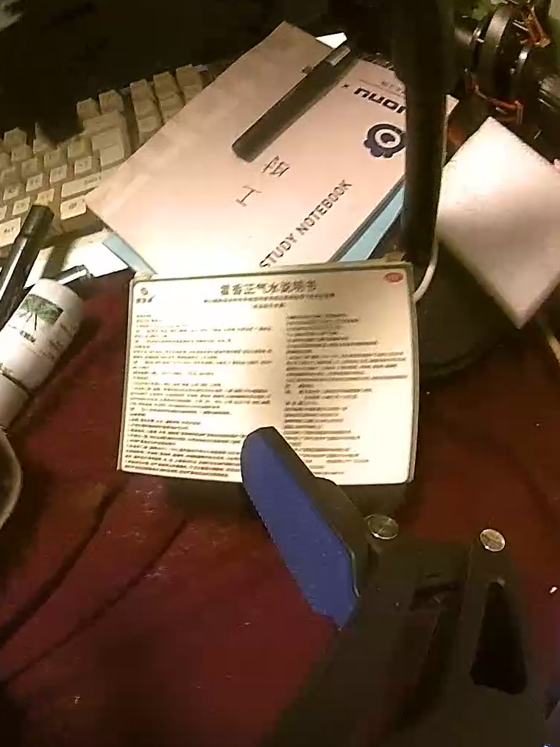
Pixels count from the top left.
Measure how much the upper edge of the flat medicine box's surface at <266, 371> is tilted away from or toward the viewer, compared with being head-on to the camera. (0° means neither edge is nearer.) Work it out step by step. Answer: Normal (right, down, forward): [-0.07, -0.10, -0.99]
Result: 6° away from the viewer.
